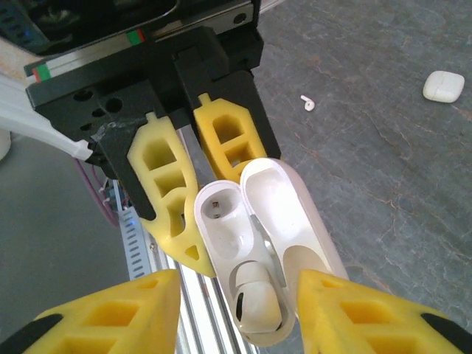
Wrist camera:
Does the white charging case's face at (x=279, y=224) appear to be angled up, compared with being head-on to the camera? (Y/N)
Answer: N
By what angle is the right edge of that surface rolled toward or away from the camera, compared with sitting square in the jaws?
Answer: Toward the camera by 41°
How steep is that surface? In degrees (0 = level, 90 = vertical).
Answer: 34°
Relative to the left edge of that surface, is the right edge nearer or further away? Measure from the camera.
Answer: Nearer
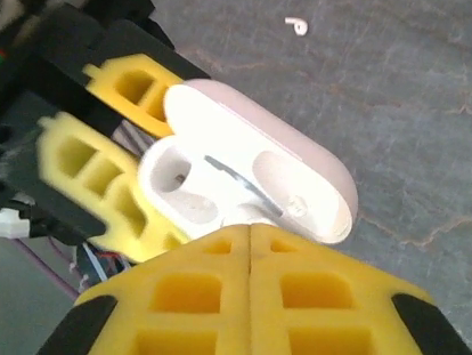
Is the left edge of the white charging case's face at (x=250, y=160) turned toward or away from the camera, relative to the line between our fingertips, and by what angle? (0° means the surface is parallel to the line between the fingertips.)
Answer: Away from the camera by 36°
